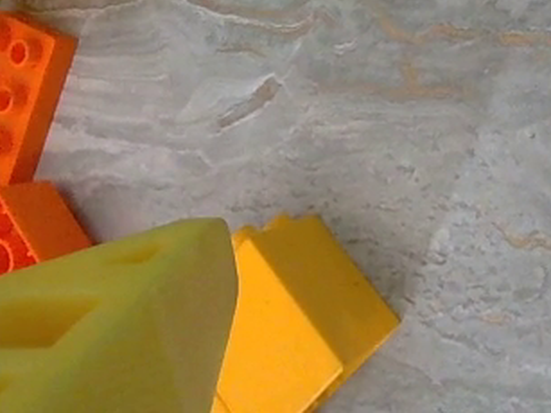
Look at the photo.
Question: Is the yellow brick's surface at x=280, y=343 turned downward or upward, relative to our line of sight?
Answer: Down

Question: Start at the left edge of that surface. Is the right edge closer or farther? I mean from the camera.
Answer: Closer

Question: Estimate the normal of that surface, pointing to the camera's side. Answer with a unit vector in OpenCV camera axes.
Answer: [-0.55, 0.13, -0.82]

